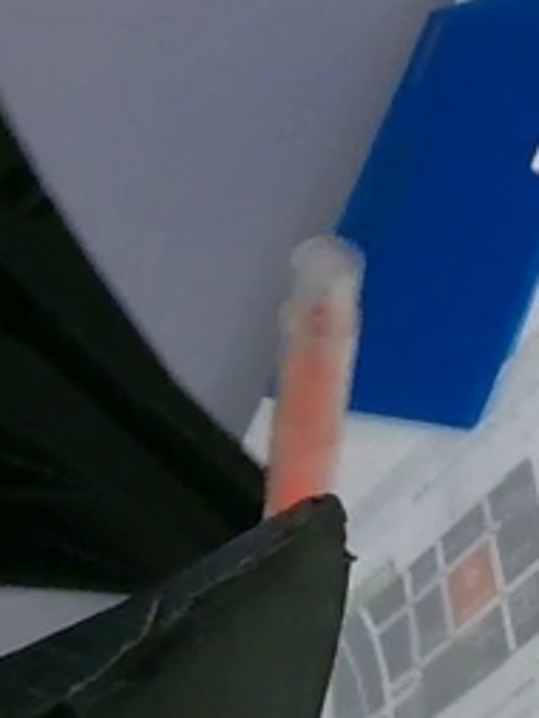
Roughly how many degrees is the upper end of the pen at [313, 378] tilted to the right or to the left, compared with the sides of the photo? right by 7°
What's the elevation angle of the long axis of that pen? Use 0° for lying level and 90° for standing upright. 30°
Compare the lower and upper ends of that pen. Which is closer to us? upper
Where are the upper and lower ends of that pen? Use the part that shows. [329, 236] and [297, 520]
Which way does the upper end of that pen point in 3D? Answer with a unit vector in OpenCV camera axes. [0.06, -0.76, -0.65]
